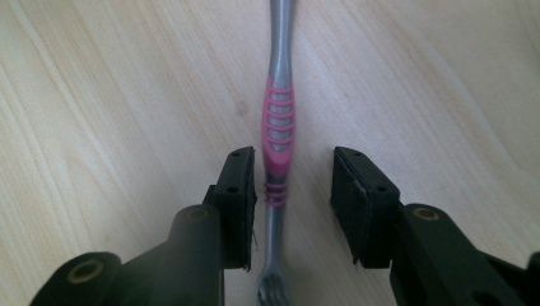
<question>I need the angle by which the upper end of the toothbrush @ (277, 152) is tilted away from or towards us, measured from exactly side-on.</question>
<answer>0°</answer>
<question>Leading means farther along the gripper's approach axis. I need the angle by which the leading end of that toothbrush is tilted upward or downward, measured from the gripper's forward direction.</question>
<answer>72° upward</answer>
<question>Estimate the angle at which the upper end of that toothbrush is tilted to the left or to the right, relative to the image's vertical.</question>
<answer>2° to the right</answer>
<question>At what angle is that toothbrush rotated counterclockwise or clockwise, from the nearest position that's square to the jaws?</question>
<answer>2° clockwise</answer>
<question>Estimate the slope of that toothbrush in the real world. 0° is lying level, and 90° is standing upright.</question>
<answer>1°</answer>
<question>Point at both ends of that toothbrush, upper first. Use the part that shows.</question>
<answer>(282, 0) and (271, 304)</answer>
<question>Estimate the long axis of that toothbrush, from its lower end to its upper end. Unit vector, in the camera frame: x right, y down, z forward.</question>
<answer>x=0.04, y=-1.00, z=0.00</answer>
